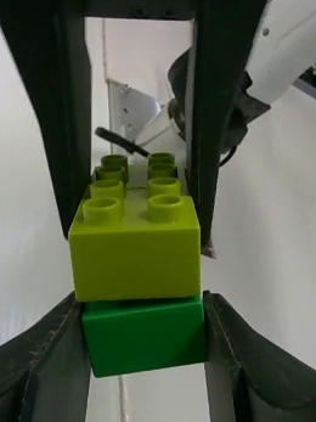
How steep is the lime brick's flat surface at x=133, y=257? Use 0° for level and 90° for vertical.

61°

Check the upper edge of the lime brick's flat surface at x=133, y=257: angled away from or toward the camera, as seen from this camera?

toward the camera

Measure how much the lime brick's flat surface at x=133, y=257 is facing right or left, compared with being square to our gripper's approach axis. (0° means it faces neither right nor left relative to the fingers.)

2° right

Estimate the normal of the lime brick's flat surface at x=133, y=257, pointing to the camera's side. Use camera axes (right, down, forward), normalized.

[0.02, 0.34, -0.94]

